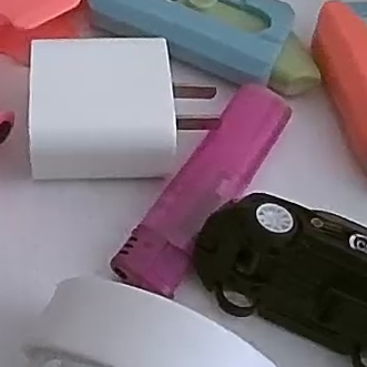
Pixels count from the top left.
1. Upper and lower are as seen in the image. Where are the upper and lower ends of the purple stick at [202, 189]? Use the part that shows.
[274, 92] and [127, 285]
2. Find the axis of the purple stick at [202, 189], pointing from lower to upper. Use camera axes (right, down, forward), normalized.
x=0.54, y=-0.68, z=0.50
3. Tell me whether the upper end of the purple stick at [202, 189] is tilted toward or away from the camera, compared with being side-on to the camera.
Away
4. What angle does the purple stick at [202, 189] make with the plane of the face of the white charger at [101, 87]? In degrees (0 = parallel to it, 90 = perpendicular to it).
1 deg
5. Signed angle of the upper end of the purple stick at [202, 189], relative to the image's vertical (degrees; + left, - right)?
-37
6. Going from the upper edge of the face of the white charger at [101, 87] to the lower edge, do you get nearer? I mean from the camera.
Yes
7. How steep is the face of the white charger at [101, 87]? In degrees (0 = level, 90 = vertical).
3 deg
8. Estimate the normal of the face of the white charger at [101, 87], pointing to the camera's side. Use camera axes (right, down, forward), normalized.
x=0.14, y=-0.48, z=-0.86
